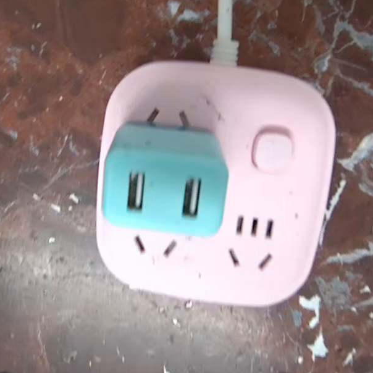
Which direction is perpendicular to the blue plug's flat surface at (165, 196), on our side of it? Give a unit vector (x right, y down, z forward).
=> x=0.02, y=0.31, z=-0.95
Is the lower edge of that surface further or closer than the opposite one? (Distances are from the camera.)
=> Further.
